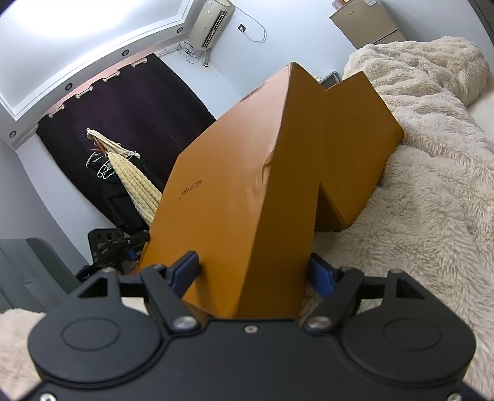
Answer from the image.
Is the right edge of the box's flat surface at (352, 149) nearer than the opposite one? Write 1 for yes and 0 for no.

0

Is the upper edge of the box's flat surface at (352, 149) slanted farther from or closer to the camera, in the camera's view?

farther from the camera

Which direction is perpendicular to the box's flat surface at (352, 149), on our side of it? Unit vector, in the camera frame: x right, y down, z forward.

x=0.41, y=-0.16, z=-0.90

